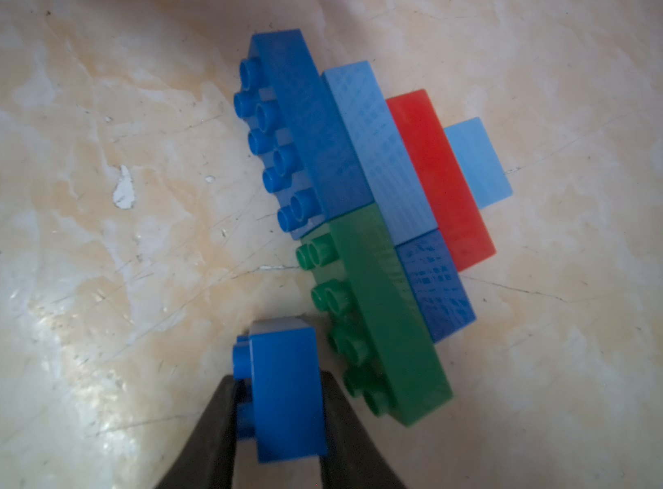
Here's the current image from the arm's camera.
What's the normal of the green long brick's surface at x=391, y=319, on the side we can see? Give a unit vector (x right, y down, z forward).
(0.38, -0.14, -0.91)

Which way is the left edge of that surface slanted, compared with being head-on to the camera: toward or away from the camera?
Toward the camera

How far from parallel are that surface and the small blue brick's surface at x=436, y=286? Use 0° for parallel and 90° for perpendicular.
1°

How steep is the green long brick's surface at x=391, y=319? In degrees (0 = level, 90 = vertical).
2°

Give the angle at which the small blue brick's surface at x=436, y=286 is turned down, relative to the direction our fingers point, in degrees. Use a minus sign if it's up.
-35

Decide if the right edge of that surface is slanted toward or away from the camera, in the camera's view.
Away from the camera

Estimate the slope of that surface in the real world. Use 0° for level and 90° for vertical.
2°

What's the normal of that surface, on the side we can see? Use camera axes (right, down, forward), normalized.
(0.40, -0.13, -0.91)

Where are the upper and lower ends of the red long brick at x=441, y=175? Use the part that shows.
x=403, y=88 and x=479, y=265

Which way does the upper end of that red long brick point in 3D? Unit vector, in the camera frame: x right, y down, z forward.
(-0.38, -0.92, -0.03)

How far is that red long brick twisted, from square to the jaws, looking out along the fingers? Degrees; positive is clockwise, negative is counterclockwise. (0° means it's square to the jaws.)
-26

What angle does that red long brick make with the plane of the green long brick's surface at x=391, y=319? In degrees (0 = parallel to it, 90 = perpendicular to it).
0°

